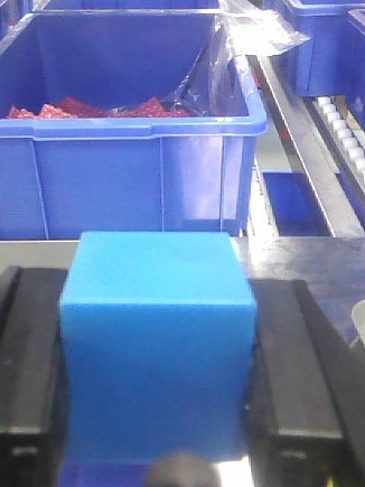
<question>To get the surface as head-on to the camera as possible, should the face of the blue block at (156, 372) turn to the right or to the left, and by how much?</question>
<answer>Turn it 2 deg to the left</answer>
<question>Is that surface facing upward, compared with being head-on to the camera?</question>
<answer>No</answer>
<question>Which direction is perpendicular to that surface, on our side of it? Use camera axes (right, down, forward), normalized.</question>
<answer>(0.06, 0.56, -0.83)</answer>
